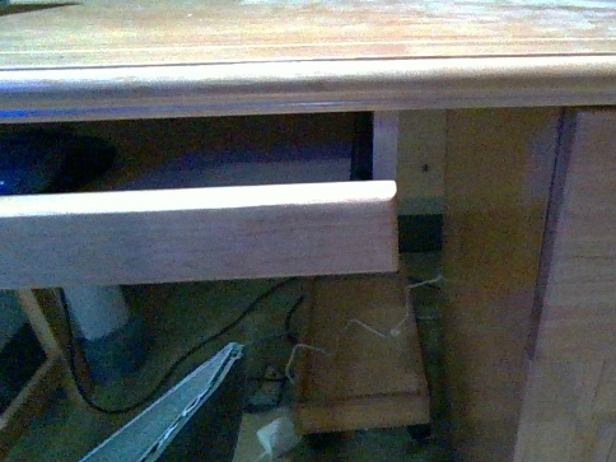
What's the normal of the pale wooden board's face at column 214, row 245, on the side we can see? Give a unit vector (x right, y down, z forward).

[-0.07, 0.35, -0.94]

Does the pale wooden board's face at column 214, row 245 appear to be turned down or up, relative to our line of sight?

down

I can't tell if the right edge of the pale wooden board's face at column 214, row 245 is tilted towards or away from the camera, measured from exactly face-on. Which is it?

towards

